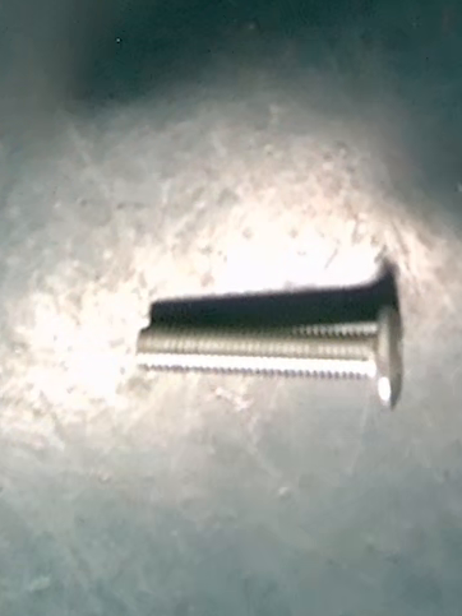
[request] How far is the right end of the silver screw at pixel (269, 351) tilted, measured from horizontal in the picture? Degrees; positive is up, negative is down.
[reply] 0
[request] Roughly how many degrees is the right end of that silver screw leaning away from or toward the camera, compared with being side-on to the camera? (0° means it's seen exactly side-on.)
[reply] 1 degree toward the camera
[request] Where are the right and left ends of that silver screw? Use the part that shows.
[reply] (401, 352) and (136, 349)
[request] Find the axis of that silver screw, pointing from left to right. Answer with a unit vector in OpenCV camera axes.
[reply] (1.00, 0.02, -0.06)
